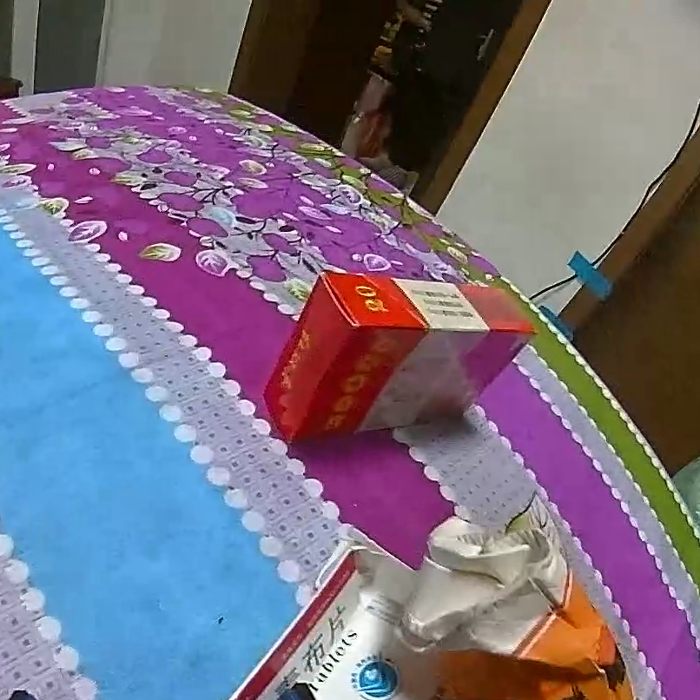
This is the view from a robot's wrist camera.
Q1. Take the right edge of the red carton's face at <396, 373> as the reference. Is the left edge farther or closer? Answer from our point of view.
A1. closer

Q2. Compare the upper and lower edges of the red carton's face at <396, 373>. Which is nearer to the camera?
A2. the upper edge

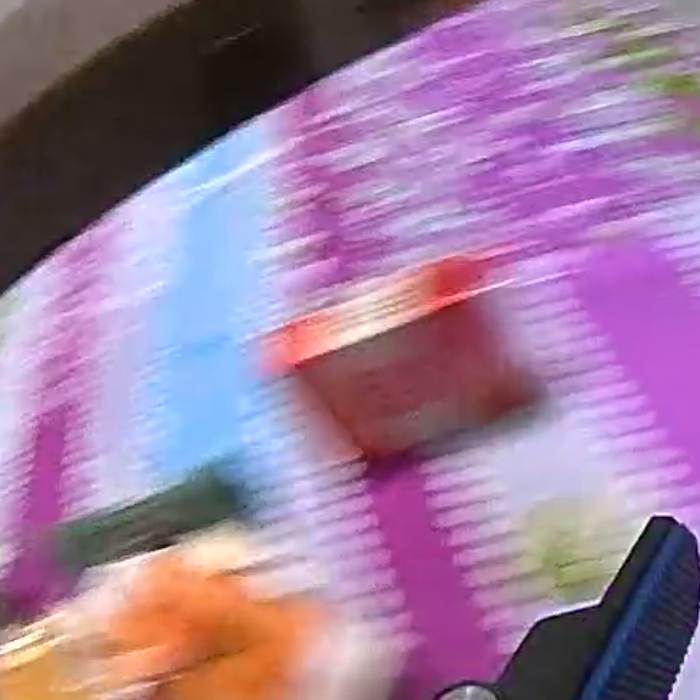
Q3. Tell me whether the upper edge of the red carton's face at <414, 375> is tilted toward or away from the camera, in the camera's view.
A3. toward the camera

